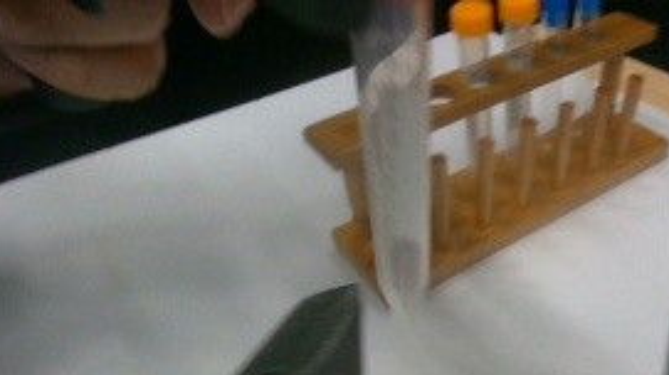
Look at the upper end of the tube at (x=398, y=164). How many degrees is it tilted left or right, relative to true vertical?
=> Right by 4 deg
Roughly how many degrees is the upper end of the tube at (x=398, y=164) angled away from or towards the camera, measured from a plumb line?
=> Away by 3 deg
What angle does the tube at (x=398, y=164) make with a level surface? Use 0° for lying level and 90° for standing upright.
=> 85 deg
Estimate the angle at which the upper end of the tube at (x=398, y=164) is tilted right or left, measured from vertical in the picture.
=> Left by 3 deg
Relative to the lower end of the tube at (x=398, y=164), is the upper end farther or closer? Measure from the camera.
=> Closer
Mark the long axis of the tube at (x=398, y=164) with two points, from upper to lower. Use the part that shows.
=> (x=389, y=0) and (x=406, y=309)
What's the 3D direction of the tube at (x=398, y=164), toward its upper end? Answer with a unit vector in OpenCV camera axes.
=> (-0.11, -0.84, -0.53)
